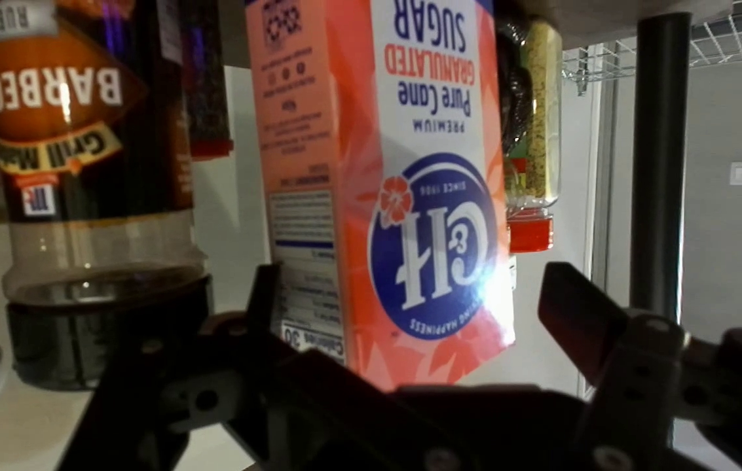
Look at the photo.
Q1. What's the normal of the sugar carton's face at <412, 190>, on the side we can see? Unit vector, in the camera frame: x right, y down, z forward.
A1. [0.70, 0.01, -0.71]

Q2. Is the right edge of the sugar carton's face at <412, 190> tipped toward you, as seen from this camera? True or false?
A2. False.

